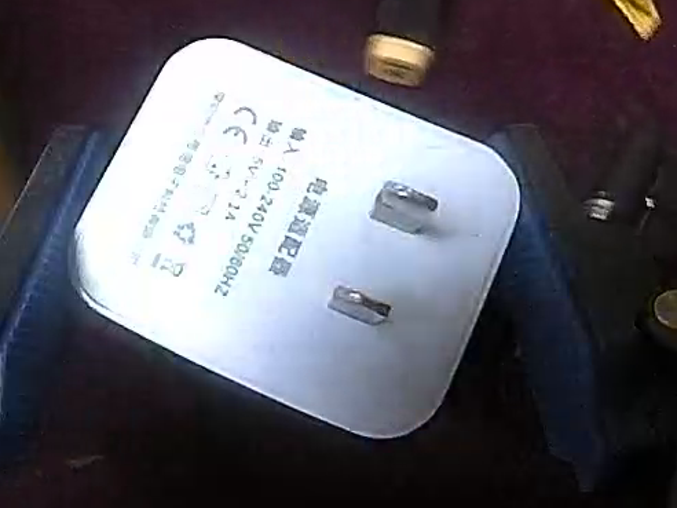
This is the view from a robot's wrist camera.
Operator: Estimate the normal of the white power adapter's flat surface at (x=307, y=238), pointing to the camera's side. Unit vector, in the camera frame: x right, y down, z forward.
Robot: x=0.09, y=-0.17, z=-0.98
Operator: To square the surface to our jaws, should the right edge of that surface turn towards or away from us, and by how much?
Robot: turn it towards us by 1°
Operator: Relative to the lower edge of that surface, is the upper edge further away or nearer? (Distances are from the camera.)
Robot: further away
